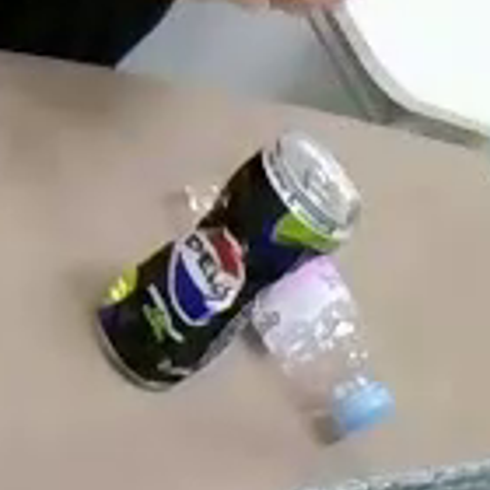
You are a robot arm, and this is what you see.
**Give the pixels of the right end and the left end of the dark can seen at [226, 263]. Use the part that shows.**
[335, 160] and [120, 369]

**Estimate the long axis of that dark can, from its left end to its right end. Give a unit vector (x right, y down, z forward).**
[0.64, -0.62, -0.46]

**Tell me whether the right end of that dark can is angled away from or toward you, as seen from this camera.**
toward me

